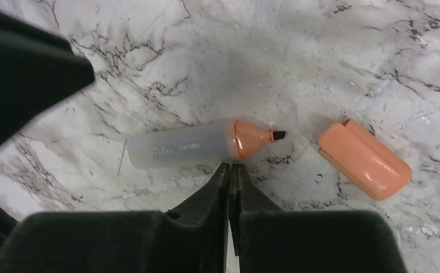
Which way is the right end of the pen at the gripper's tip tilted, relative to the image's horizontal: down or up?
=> Up
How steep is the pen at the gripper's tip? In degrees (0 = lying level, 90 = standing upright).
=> 2°
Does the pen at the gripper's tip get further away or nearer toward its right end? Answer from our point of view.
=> Nearer
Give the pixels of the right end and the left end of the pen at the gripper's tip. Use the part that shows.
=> column 285, row 132 and column 127, row 155
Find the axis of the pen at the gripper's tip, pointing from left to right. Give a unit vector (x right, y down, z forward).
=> x=0.90, y=-0.14, z=-0.40
